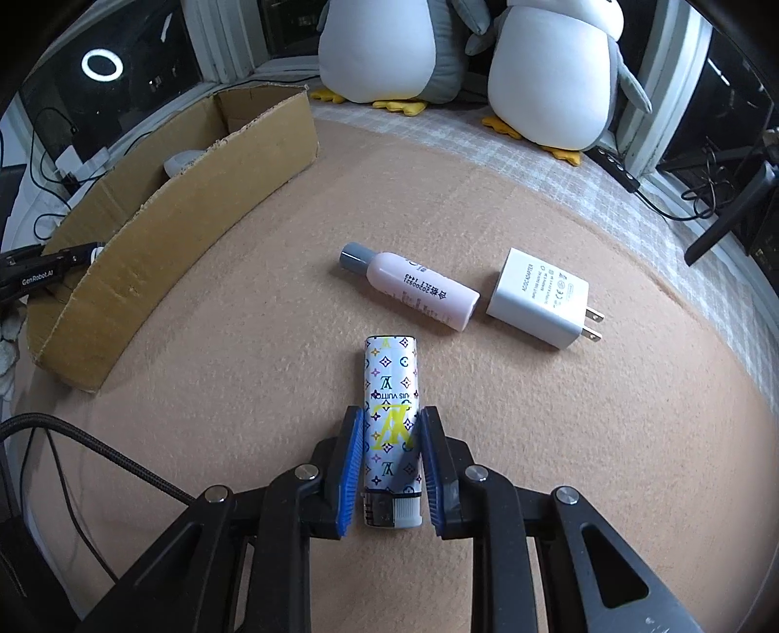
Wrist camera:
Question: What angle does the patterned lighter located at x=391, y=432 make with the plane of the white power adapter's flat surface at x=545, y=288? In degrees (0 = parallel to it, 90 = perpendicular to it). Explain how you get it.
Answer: Ends: upper x=391, y=336; lower x=392, y=528
Axis, lower to upper (right, down, forward): x=0.00, y=-0.90, z=0.43
Other normal: x=-0.06, y=-0.47, z=-0.88
Result: 3°.

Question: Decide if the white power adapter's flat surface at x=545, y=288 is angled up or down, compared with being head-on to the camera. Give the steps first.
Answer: Normal (right, down, forward): x=-0.06, y=-0.47, z=-0.88
Result: Up.

